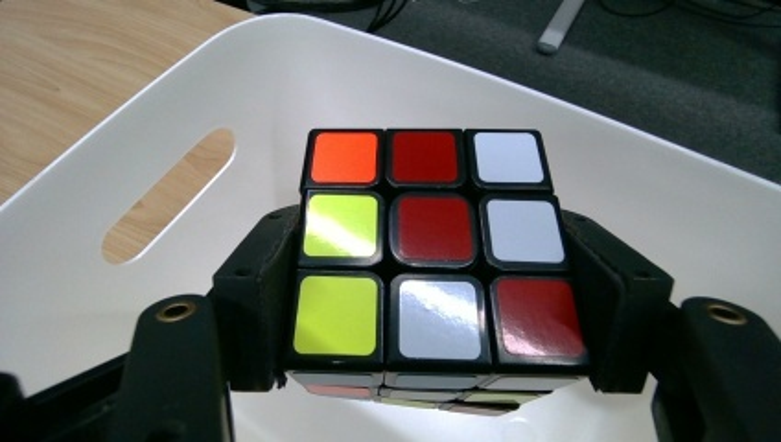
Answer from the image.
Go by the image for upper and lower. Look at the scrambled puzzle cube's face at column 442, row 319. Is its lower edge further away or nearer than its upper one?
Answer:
nearer
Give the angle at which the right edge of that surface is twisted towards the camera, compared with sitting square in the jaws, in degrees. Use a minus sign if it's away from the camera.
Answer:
1
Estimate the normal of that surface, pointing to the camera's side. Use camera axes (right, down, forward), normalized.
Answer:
[-0.01, -0.49, -0.87]
